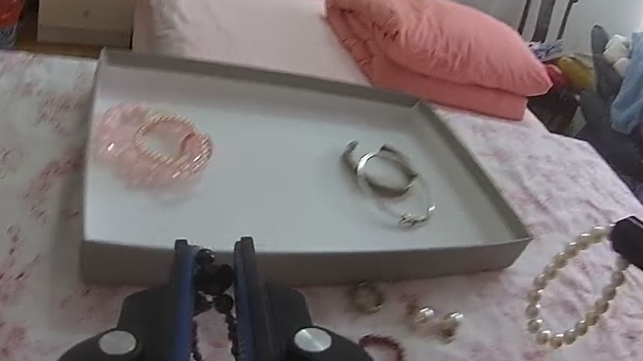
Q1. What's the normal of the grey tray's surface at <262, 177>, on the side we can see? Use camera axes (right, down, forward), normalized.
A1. (0.36, -0.73, -0.58)

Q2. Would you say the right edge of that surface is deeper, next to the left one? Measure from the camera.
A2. yes

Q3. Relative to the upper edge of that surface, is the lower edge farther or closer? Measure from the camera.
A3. closer

